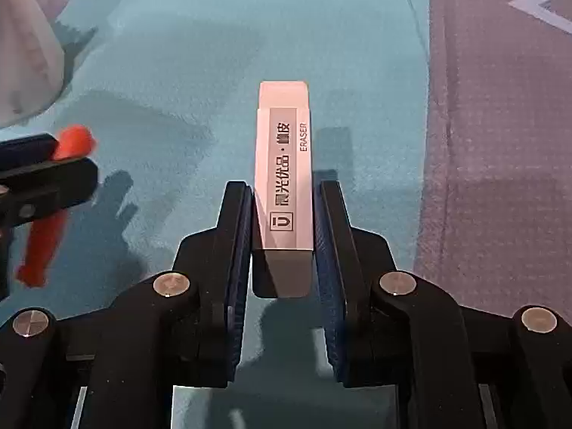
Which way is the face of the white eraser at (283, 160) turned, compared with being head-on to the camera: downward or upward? up
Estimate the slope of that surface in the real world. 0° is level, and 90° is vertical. 11 deg
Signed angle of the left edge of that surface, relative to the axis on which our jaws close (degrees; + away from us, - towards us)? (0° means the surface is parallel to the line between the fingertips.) 0
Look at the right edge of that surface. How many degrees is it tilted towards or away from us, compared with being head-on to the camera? 0 deg
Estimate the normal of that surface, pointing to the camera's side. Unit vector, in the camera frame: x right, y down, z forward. [0.01, -0.36, -0.93]
